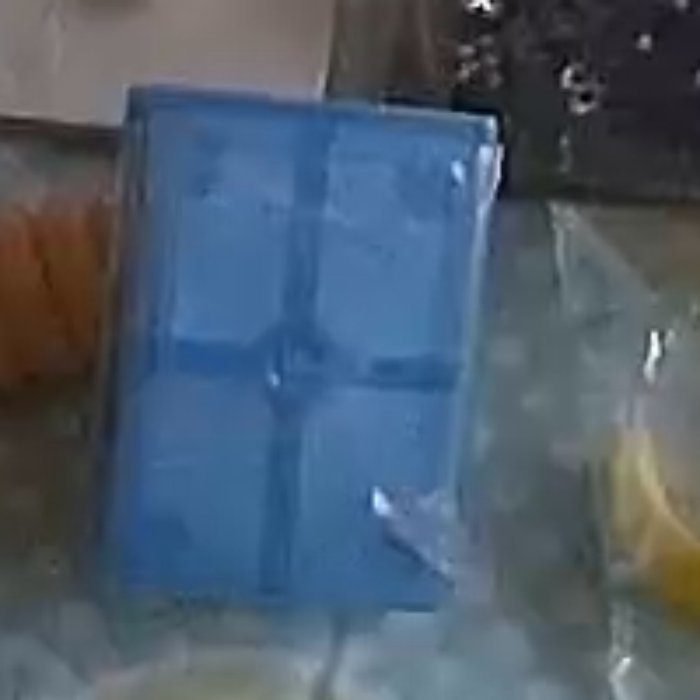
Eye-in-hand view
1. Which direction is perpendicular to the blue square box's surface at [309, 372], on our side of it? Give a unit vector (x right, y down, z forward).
x=0.10, y=0.09, z=-0.99
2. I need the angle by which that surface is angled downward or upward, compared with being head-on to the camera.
Down by 6 degrees
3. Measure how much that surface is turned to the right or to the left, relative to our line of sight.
Right by 5 degrees
